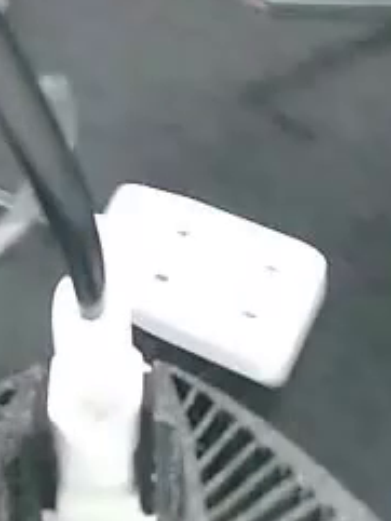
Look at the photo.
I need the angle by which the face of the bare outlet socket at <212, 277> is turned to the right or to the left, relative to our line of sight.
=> 1° to the left
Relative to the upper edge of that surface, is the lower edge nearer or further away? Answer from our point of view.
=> Nearer
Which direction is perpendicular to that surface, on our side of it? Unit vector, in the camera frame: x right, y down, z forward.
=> [-0.03, -0.36, -0.93]
